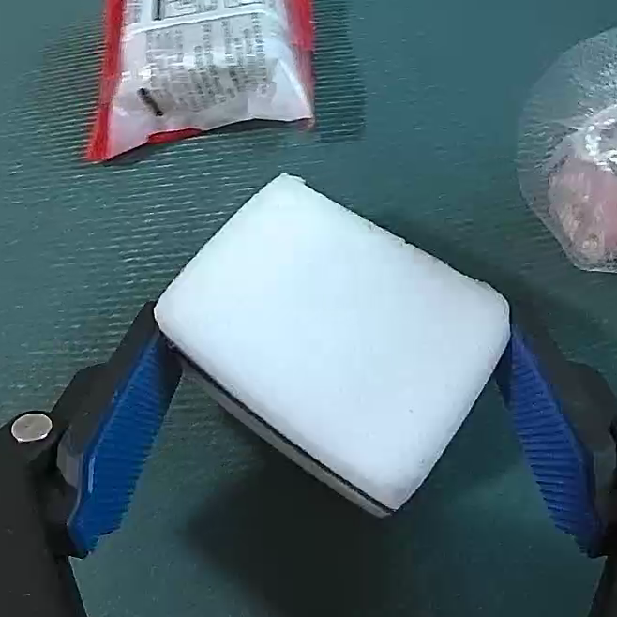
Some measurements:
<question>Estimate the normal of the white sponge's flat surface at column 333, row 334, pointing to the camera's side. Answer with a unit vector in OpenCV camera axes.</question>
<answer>(-0.02, -0.40, -0.92)</answer>
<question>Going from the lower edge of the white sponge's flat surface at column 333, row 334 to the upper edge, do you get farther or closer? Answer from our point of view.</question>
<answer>Farther.</answer>
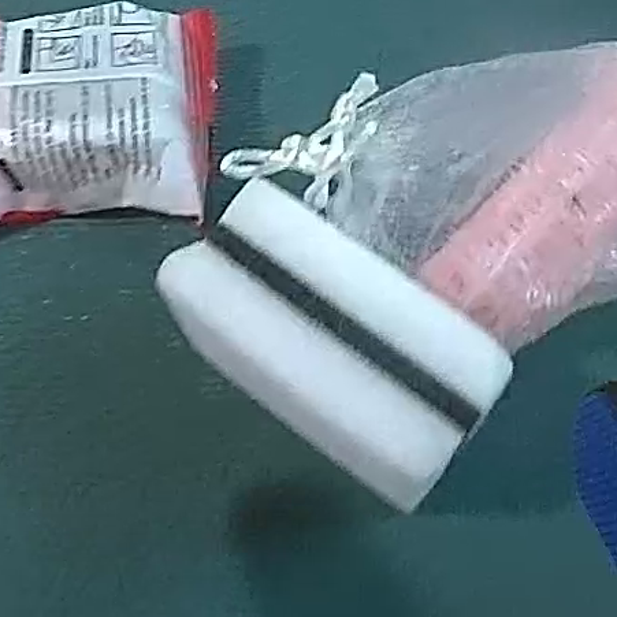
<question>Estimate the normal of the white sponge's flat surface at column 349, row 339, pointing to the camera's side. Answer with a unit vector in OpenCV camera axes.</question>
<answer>(-0.02, -0.38, -0.93)</answer>
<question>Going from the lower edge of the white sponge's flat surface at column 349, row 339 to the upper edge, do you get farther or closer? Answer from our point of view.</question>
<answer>Farther.</answer>
